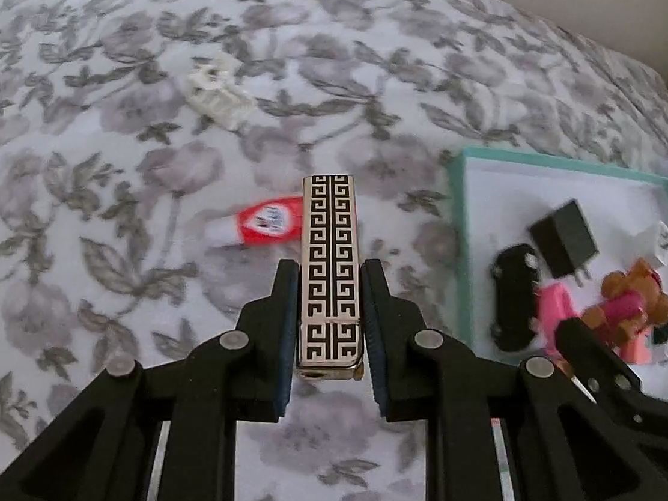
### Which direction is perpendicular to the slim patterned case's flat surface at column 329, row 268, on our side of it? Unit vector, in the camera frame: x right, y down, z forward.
x=0.01, y=-0.59, z=-0.80

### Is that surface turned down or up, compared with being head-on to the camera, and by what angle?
34 degrees up

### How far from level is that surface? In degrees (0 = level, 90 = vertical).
21 degrees

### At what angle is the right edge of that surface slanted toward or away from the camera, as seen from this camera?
0 degrees

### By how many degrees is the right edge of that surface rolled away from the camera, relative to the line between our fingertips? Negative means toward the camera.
-1

